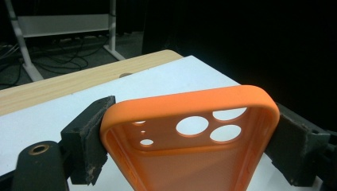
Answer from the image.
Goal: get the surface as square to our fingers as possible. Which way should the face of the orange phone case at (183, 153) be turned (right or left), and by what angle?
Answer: turn it right by 1°
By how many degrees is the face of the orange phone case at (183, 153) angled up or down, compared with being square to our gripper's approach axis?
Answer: down by 21°
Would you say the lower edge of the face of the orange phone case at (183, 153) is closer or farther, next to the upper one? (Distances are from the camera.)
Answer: farther
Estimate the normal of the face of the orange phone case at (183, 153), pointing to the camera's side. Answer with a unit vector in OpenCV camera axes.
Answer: (-0.01, 0.62, -0.79)
